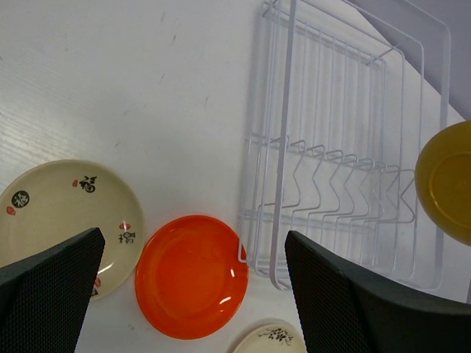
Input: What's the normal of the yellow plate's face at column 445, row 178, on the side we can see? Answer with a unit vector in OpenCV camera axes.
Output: (-0.73, 0.21, -0.65)
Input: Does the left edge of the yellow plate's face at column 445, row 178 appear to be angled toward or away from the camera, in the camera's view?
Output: away from the camera
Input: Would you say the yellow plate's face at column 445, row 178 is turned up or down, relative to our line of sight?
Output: down
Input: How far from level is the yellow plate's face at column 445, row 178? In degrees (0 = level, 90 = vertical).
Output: 81 degrees
